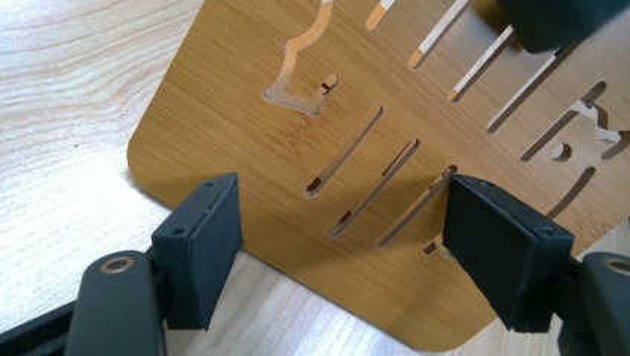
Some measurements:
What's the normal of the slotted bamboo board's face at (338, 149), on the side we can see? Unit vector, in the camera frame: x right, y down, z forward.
x=0.01, y=0.33, z=-0.94
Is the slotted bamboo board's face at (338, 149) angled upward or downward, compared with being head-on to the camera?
Down.
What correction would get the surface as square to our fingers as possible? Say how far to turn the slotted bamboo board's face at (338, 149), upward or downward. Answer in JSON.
{"turn": "up", "degrees": 2}
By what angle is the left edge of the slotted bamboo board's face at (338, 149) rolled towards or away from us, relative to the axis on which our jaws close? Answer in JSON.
{"direction": "towards", "degrees": 1}
